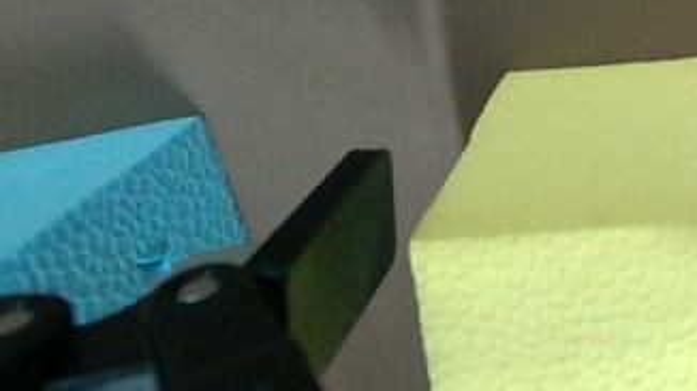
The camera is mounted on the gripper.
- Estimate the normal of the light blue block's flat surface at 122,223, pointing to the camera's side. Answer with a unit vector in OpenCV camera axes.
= x=0.84, y=-0.10, z=-0.54
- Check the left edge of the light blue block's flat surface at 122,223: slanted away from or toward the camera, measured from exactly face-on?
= toward
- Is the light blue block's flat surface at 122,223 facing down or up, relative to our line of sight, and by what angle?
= 6° up
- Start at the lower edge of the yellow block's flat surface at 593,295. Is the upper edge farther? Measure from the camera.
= no
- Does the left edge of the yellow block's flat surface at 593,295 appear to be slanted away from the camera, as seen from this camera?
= yes
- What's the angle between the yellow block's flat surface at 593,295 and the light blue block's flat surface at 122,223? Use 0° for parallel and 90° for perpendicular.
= 87°
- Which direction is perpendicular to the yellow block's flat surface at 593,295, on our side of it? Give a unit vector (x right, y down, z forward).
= x=-0.39, y=0.45, z=-0.80
